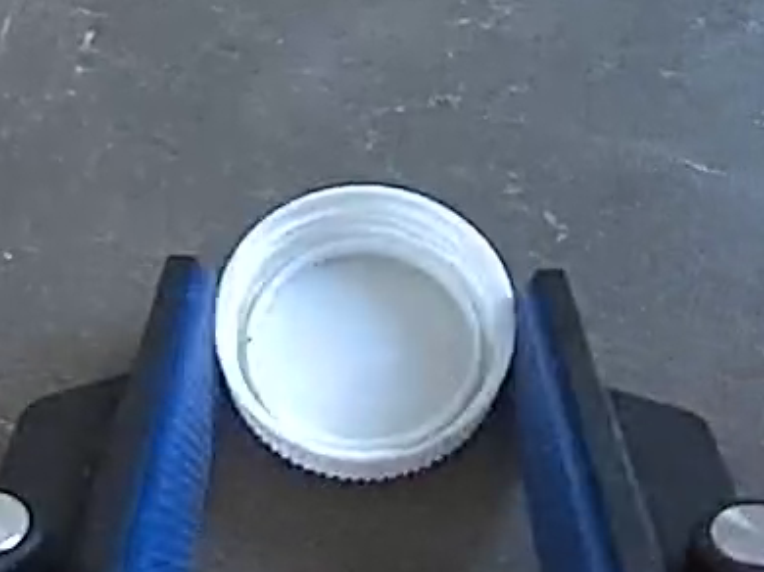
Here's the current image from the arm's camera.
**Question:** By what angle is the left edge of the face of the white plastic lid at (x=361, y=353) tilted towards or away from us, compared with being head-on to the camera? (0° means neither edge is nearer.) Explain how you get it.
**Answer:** Normal (right, down, forward): (0.01, -0.38, -0.93)
Result: away by 1°

